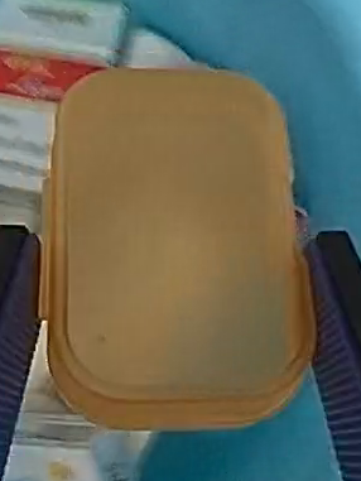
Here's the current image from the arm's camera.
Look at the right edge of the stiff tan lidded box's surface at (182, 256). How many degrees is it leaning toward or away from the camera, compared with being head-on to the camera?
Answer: 2 deg away
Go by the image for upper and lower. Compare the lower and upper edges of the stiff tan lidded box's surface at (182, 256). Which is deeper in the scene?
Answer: upper
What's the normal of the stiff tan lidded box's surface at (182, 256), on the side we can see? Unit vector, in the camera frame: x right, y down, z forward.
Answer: x=0.04, y=-0.35, z=-0.94
